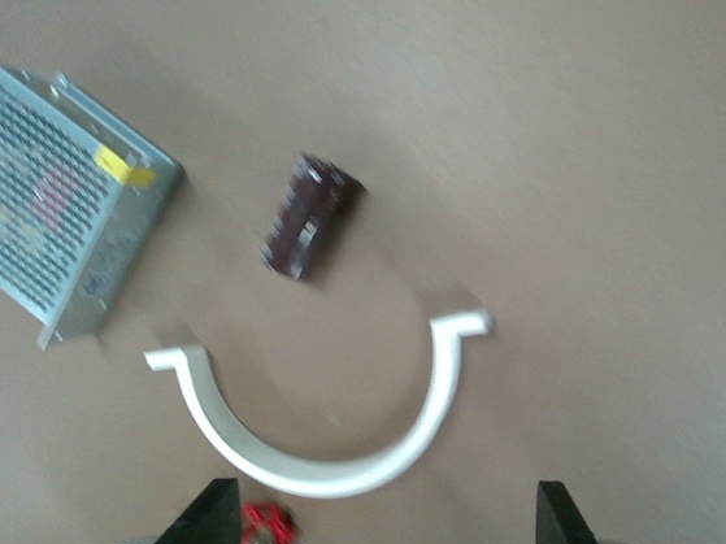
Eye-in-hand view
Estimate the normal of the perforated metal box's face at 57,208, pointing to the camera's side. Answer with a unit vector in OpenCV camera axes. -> [-0.34, 0.09, -0.94]
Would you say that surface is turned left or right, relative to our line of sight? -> Left
